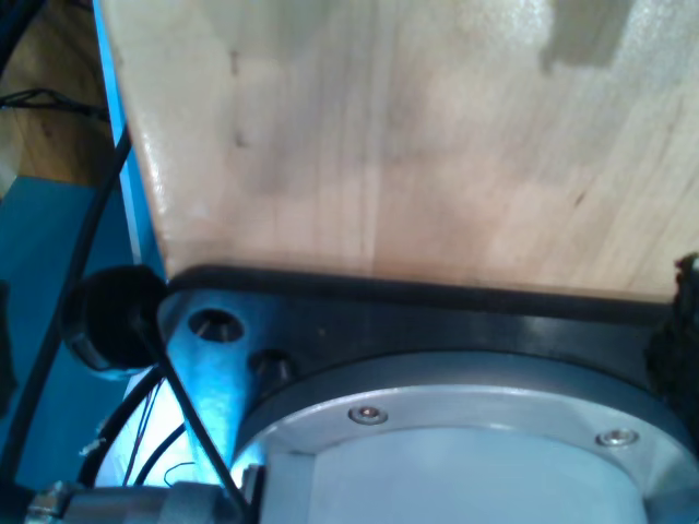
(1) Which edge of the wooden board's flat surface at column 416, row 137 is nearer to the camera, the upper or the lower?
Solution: the upper edge
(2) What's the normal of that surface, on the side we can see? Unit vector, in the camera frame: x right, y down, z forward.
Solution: (-0.07, 0.73, -0.68)
